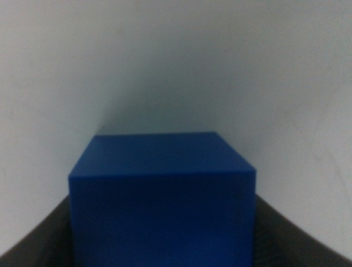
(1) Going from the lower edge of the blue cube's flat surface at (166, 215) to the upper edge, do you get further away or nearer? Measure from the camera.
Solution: Nearer.
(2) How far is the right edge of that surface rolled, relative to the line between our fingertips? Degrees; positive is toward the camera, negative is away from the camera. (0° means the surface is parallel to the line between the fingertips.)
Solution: -3
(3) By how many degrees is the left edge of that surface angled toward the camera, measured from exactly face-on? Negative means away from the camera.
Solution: 6
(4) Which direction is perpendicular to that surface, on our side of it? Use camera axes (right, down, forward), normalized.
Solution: (0.12, 0.13, -0.98)
